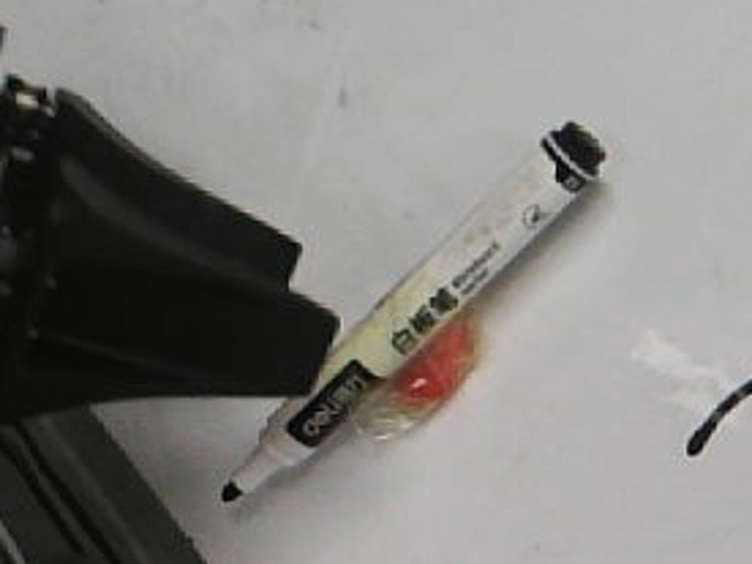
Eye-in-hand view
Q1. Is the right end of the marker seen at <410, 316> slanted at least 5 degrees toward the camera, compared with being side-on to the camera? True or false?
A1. true

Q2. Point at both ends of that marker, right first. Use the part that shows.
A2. <591, 136> and <225, 500>

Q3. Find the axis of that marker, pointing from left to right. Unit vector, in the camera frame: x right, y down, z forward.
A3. (0.67, -0.68, -0.29)

